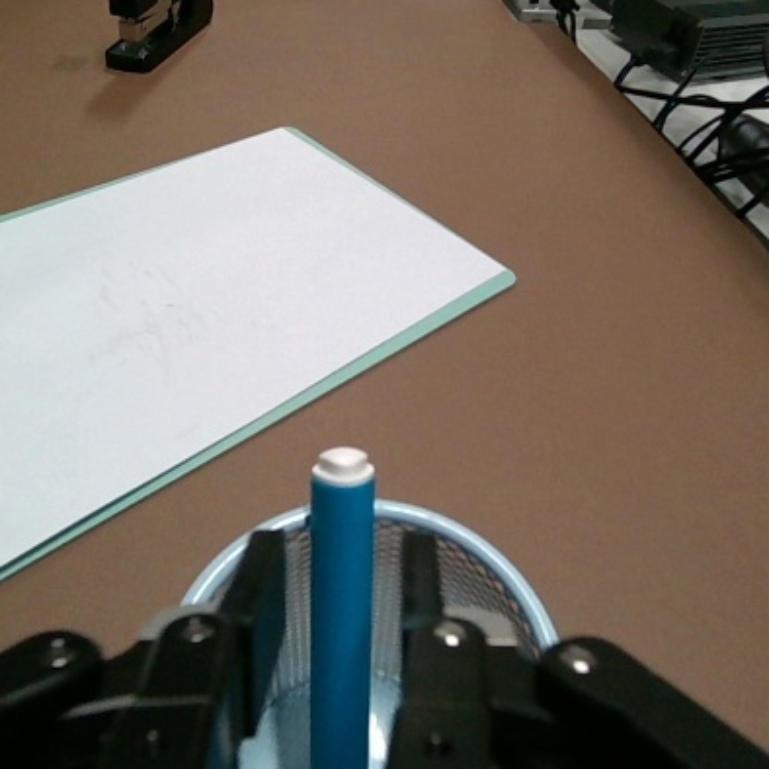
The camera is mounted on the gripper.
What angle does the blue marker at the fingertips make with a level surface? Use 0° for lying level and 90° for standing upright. 53 degrees
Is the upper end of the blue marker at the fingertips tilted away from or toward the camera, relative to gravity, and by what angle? 37 degrees away
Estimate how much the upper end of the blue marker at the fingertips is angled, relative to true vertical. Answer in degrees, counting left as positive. 6
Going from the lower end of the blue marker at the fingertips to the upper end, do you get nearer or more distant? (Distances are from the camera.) Nearer
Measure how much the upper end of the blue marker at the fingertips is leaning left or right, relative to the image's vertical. 1 degree right
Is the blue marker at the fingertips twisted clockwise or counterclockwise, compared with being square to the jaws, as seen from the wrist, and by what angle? 2 degrees clockwise
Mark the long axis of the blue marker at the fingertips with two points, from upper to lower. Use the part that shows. column 343, row 447 and column 339, row 768
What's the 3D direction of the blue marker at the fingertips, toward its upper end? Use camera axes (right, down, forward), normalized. (0.02, -0.99, -0.16)
